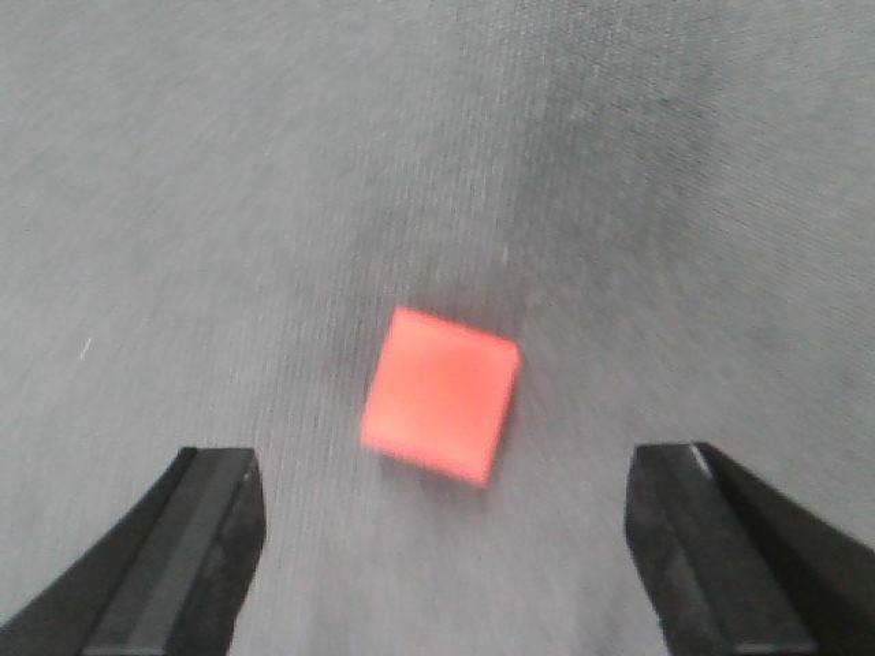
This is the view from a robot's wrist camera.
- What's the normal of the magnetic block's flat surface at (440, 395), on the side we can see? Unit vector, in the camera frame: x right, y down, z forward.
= [-0.16, -0.05, -0.99]
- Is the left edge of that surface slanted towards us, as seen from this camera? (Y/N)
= N
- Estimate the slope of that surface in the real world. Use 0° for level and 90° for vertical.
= 6 degrees.
